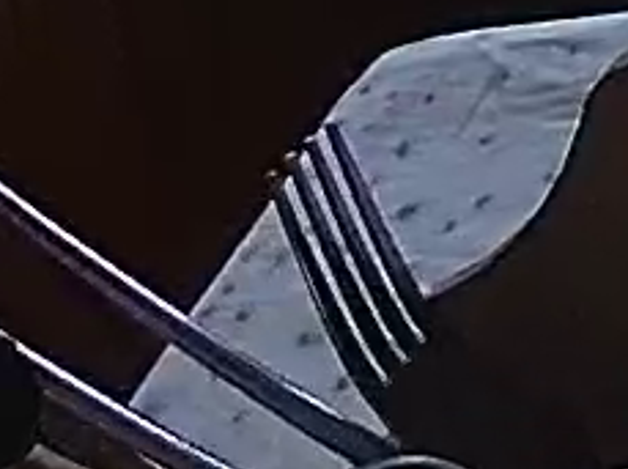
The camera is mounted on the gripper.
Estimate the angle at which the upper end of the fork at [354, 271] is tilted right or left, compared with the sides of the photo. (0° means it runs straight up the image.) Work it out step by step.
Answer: Ends: upper [309, 129]; lower [404, 412]
Result: left by 19°
